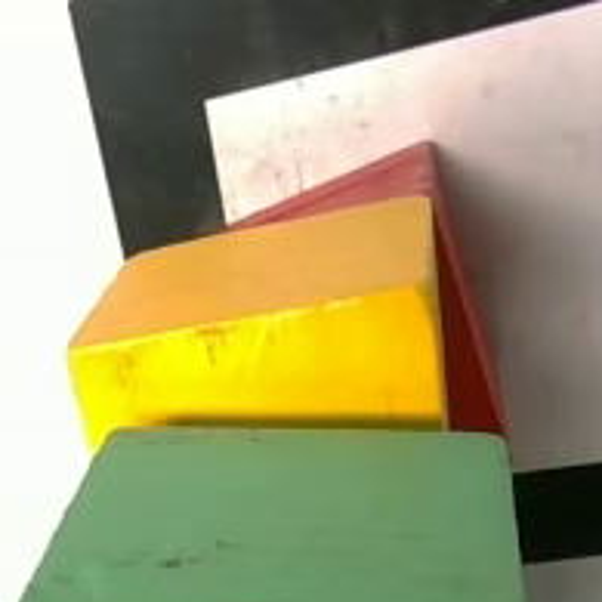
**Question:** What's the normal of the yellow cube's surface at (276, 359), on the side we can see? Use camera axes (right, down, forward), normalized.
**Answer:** [-0.08, 0.23, -0.97]

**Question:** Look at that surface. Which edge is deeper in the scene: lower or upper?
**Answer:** Lower

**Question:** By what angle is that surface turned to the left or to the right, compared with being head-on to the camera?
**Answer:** Left by 6°

